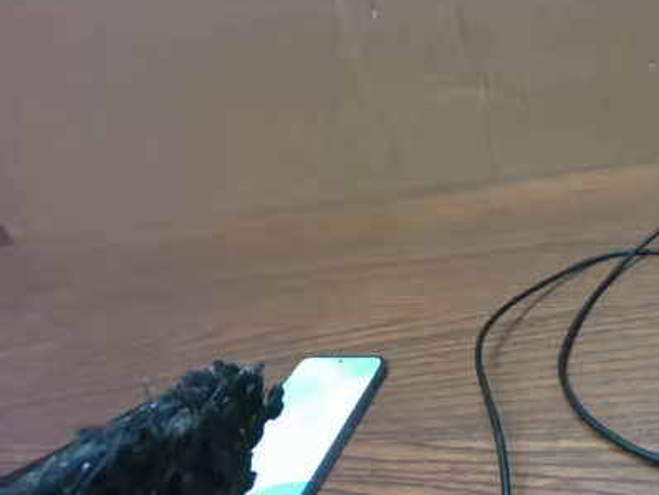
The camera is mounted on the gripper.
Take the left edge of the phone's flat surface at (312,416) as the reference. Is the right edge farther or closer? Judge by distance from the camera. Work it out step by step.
Normal (right, down, forward): x=-0.37, y=-0.84, z=-0.39
Result: Closer
